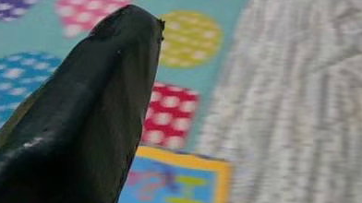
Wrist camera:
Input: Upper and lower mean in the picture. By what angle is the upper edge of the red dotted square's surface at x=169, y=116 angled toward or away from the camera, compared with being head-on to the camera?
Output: 33 degrees away from the camera
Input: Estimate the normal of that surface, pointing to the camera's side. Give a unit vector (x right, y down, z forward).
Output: x=0.03, y=-0.58, z=-0.81
